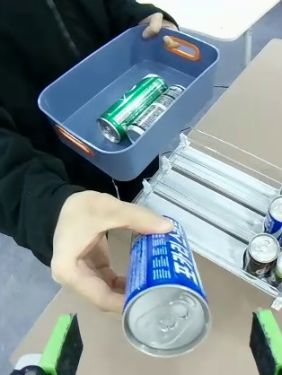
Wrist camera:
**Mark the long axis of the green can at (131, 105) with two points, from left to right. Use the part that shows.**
(102, 134) and (160, 77)

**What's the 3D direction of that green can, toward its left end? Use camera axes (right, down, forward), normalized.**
x=-0.60, y=0.73, z=-0.31

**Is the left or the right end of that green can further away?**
The right end.

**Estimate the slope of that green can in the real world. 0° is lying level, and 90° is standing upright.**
2 degrees.

